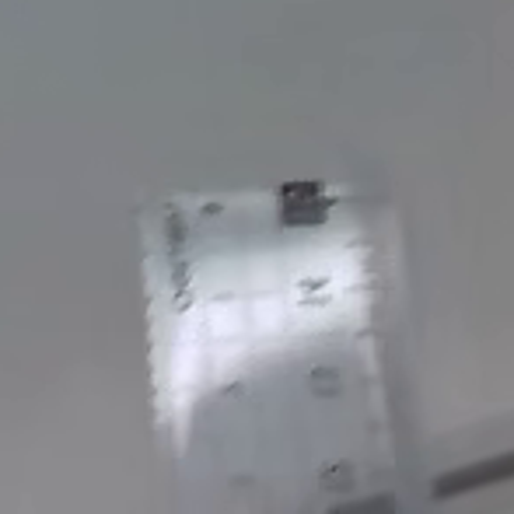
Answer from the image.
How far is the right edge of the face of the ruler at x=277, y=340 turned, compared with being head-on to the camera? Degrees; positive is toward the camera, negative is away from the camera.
-8
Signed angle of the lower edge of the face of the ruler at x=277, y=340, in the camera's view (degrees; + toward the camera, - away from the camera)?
13
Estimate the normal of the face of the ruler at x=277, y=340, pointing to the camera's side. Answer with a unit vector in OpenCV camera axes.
[0.12, -0.26, -0.96]
